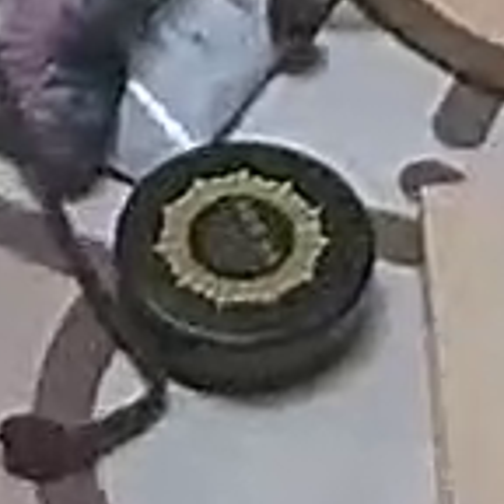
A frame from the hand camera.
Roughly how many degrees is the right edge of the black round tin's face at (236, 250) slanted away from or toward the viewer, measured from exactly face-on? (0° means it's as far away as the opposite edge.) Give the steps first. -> Normal (right, down, forward): [0.02, -0.49, -0.87]
Result: 1 degree away.
